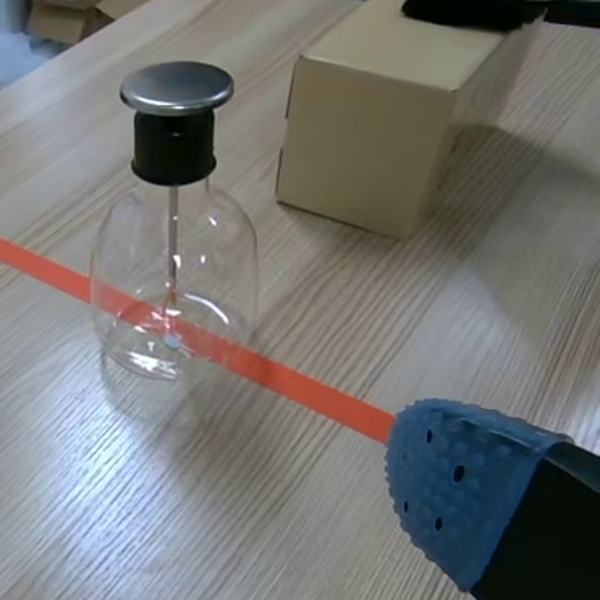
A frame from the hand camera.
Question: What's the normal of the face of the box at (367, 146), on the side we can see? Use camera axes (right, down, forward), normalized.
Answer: [-0.43, 0.55, -0.72]

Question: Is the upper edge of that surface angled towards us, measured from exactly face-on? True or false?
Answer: True

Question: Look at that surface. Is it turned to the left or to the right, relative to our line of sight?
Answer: Left

